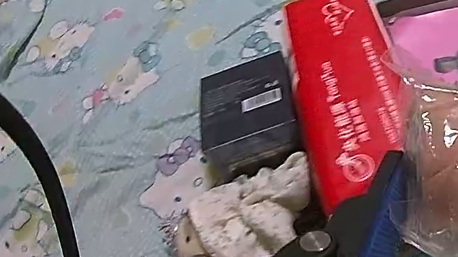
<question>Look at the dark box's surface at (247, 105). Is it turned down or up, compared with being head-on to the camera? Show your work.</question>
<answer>Normal (right, down, forward): x=-0.42, y=-0.54, z=-0.73
Result: Up.</answer>
